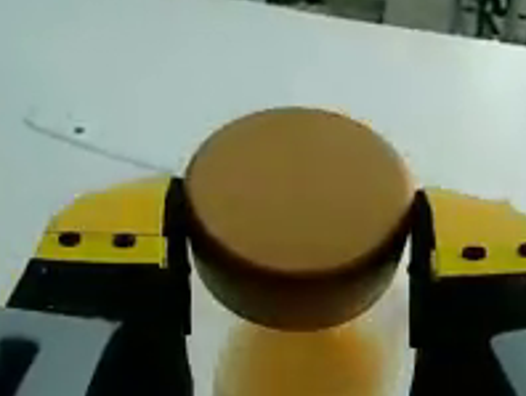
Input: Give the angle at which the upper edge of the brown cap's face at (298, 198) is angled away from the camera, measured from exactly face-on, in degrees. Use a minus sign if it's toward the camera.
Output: 29
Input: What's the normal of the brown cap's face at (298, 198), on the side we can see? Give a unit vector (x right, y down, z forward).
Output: x=-0.02, y=-0.48, z=-0.88
